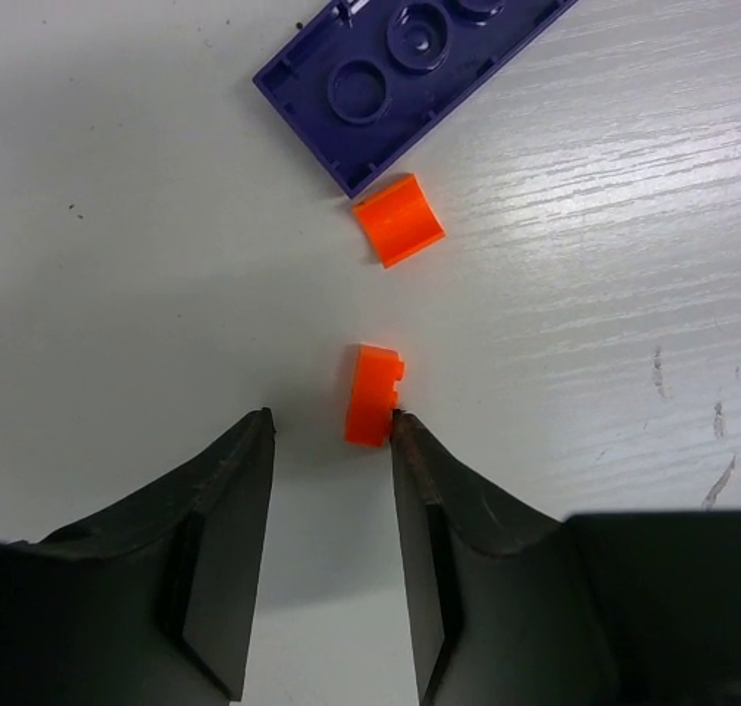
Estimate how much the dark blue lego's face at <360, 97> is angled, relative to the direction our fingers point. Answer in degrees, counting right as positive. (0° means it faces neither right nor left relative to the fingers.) 1
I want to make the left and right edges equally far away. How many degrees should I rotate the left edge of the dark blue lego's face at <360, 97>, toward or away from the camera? turn it 1 degree away from the camera
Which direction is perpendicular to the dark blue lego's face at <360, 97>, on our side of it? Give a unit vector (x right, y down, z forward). [0.04, 0.24, -0.97]
